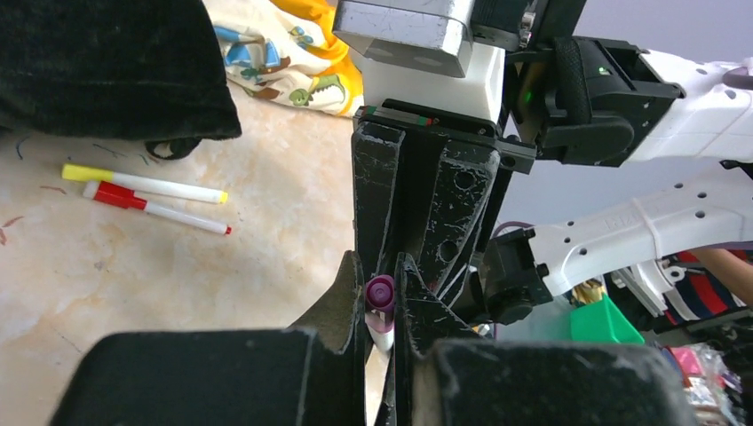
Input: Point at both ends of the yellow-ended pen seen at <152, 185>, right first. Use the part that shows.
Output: <227, 199> and <62, 168>
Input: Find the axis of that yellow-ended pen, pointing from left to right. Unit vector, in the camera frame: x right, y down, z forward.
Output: (0.70, 0.16, 0.69)
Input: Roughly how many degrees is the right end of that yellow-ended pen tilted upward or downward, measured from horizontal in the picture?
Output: down by 11 degrees
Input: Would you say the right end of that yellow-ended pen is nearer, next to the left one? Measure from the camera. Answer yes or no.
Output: no
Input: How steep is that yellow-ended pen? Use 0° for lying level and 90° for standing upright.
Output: 1 degree
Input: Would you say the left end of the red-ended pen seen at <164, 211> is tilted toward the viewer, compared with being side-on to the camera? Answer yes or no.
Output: yes
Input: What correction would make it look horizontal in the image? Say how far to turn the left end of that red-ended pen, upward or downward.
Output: turn it down by 17 degrees
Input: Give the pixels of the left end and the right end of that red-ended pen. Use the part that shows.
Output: <85, 187> and <231, 231>
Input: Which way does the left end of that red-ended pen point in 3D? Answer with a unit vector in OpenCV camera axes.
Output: (-0.72, -0.32, -0.62)
